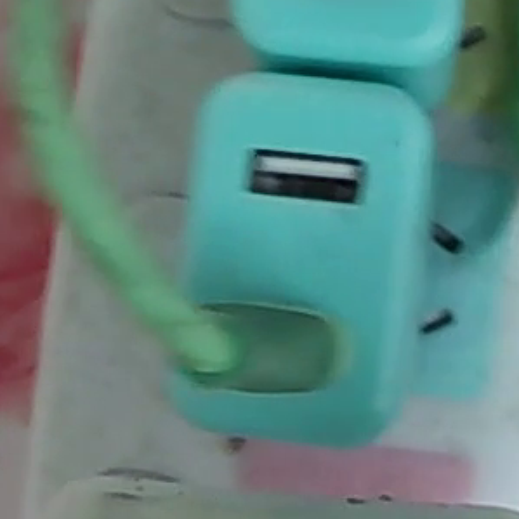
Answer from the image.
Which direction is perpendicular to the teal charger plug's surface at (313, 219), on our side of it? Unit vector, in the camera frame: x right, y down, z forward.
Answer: [-0.11, 0.00, -0.99]
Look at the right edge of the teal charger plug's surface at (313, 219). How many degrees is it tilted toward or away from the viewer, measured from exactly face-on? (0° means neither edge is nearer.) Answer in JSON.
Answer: {"direction": "toward", "degrees": 3}
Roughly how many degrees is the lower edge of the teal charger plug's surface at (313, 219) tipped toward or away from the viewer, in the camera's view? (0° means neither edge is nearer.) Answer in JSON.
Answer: {"direction": "toward", "degrees": 2}
